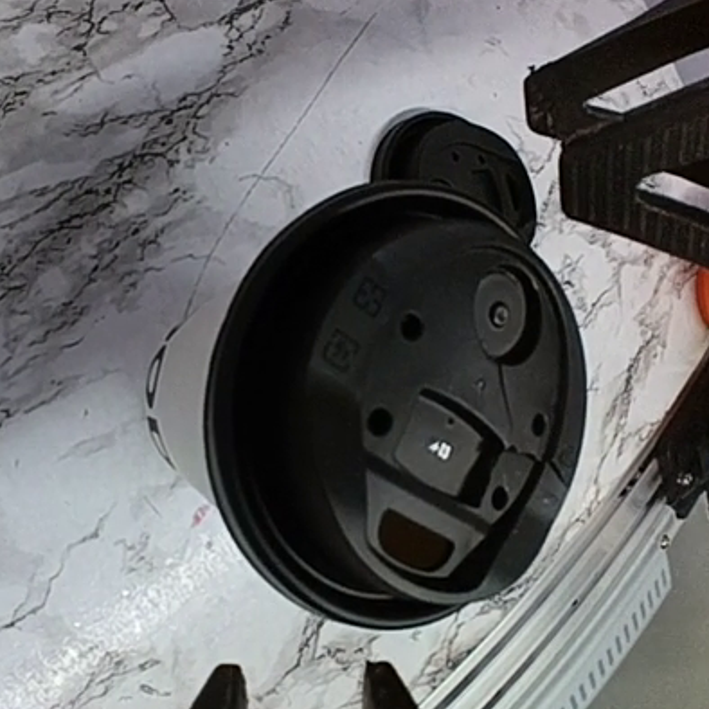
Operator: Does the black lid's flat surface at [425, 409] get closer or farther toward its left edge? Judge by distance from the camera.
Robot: Closer
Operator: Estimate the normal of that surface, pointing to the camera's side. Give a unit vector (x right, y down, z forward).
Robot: (0.51, -0.02, -0.86)
